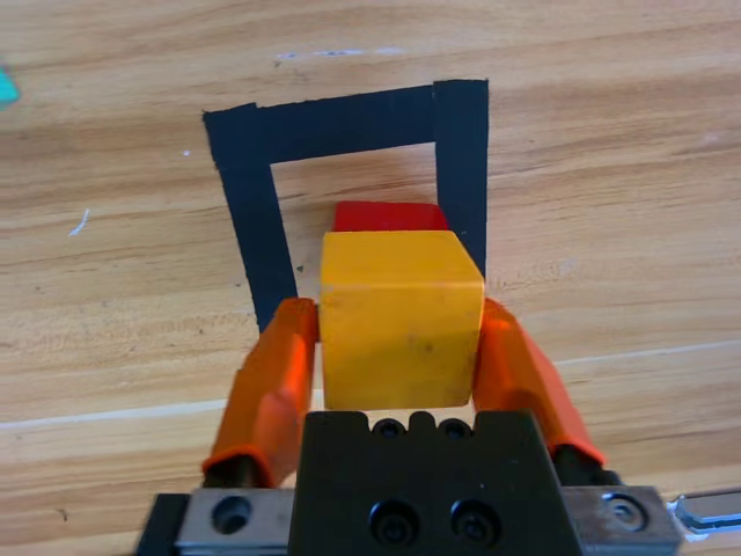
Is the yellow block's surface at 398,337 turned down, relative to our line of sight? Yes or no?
yes
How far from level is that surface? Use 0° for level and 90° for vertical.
1°
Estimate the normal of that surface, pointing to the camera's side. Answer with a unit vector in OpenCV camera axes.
[0.05, 0.45, -0.89]
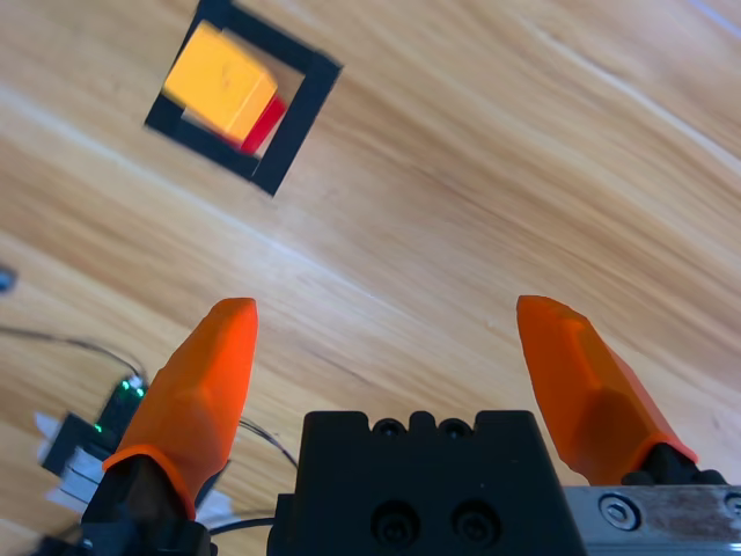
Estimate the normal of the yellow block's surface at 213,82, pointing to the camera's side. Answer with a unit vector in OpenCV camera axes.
[0.02, 0.18, -0.98]
